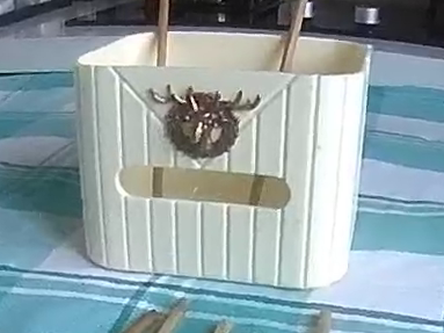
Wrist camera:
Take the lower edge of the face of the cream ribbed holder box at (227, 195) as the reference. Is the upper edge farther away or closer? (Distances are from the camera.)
Closer.
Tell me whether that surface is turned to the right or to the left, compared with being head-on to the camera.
Left.
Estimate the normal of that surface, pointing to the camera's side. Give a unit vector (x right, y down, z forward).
(-0.23, 0.33, -0.92)
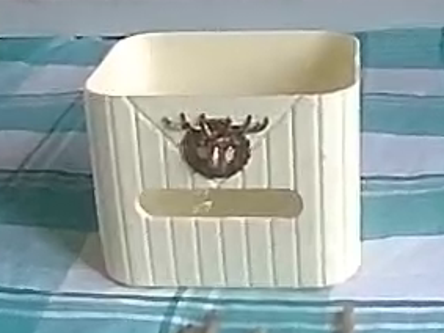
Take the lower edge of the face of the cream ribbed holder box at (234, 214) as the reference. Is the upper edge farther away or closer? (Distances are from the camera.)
Closer.
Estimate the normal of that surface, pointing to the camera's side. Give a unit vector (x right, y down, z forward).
(-0.13, 0.42, -0.90)
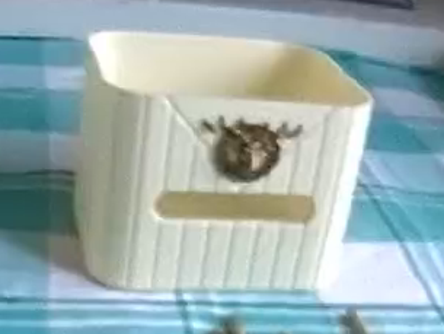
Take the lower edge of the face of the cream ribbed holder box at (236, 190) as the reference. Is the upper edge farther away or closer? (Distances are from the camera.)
Closer.
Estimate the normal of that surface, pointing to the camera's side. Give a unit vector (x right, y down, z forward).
(0.23, 0.42, -0.88)
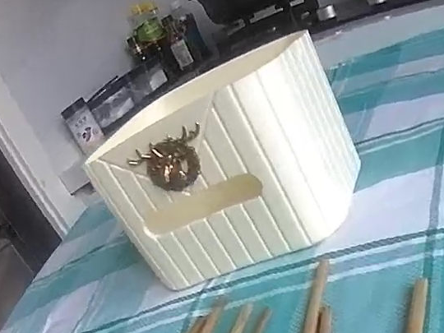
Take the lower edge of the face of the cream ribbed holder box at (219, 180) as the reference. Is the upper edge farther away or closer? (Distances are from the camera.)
Closer.
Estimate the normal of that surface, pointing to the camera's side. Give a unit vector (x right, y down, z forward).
(-0.31, 0.47, -0.83)
